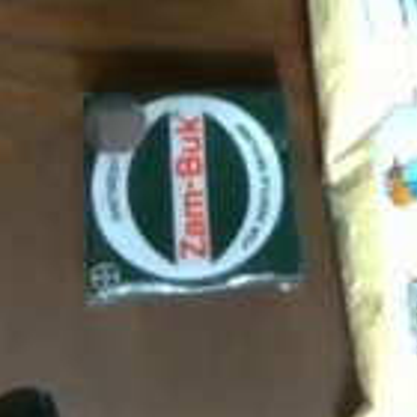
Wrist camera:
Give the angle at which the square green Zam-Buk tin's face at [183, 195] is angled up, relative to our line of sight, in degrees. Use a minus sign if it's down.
5
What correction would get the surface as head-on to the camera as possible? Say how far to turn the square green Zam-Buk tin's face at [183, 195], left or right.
turn it left by 3 degrees
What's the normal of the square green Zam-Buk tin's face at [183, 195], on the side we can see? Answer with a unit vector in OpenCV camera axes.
[0.07, -0.07, -0.99]
